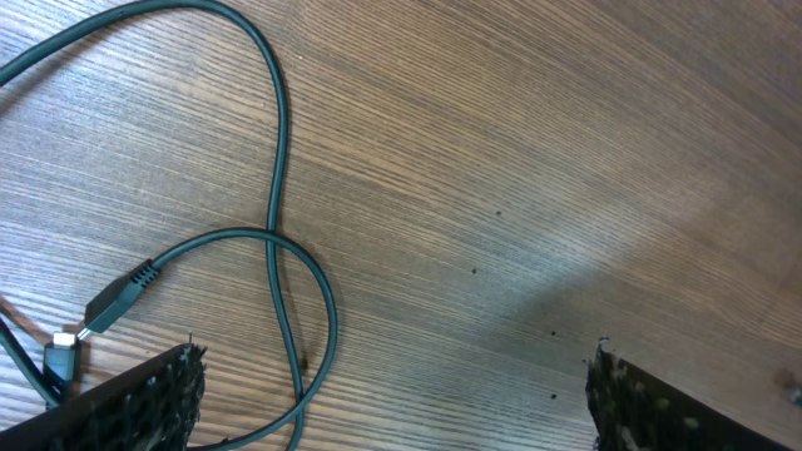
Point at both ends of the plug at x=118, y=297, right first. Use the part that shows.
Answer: x=154, y=263 and x=78, y=336
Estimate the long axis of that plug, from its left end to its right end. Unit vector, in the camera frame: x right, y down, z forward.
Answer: (0.69, -0.71, 0.12)
